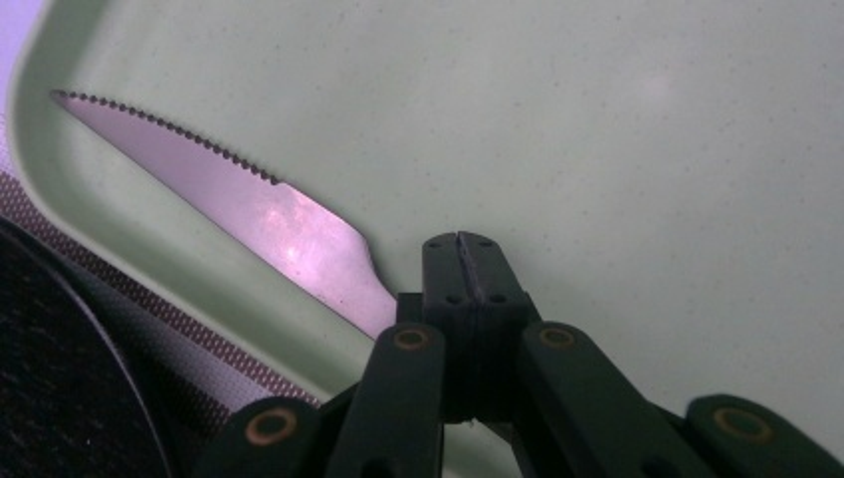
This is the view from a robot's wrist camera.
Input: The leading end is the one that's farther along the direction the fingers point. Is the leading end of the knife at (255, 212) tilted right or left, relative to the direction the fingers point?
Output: left
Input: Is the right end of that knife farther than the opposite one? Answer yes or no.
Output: no
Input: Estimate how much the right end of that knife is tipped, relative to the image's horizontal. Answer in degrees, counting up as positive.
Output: -35
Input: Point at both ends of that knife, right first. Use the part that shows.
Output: (400, 313) and (65, 79)
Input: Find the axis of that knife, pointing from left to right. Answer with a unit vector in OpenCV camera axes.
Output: (0.83, 0.56, -0.10)
